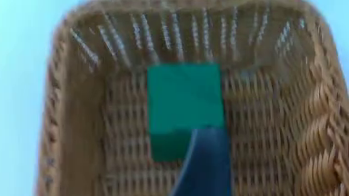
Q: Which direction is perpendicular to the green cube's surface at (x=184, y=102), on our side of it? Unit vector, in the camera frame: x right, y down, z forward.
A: x=0.01, y=-0.39, z=-0.92
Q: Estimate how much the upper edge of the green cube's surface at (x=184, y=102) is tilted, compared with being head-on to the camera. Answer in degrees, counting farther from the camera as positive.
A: 23
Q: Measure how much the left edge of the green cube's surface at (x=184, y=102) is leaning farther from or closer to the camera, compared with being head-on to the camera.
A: 2° closer to the camera
